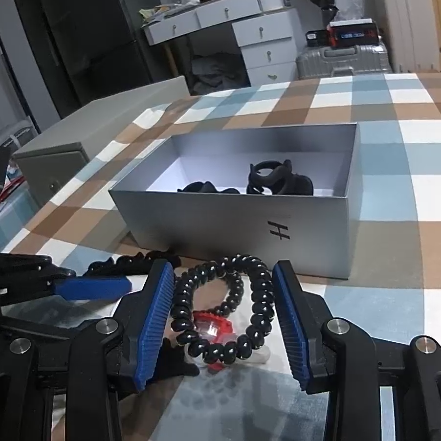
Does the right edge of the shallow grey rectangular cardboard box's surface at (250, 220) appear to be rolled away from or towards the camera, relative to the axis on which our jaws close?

Towards the camera.

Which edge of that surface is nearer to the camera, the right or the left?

The right edge.

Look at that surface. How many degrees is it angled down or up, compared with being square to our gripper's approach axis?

24° down.

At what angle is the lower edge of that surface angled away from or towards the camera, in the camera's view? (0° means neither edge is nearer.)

43° away from the camera.

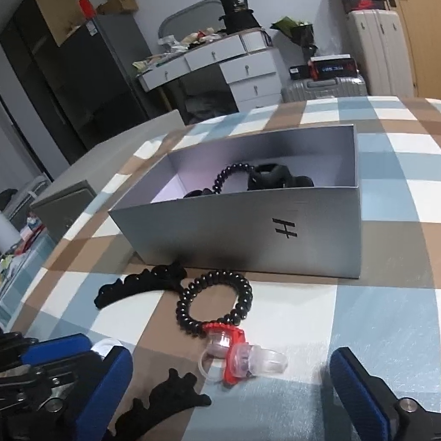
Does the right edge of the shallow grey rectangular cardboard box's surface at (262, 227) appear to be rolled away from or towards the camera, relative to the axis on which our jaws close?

Towards the camera.

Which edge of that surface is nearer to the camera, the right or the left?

The right edge.

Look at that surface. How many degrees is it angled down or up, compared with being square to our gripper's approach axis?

39° down.

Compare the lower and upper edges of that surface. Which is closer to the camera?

The upper edge.

